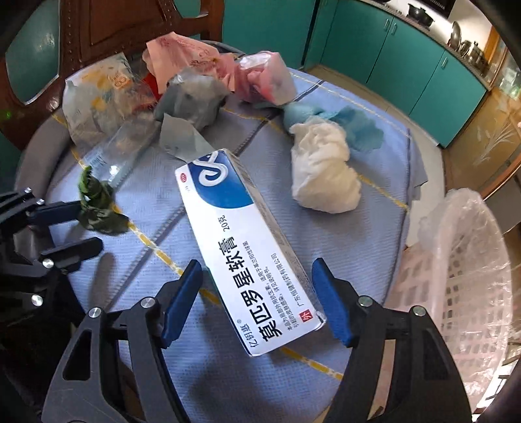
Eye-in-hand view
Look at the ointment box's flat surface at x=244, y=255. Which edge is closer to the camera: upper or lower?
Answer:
The lower edge
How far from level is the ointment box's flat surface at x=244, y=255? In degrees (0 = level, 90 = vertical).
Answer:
10°
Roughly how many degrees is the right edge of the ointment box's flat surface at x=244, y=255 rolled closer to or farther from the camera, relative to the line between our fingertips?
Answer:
6° closer to the camera
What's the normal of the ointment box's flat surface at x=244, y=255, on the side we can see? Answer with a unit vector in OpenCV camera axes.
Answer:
x=-0.09, y=-0.44, z=-0.90
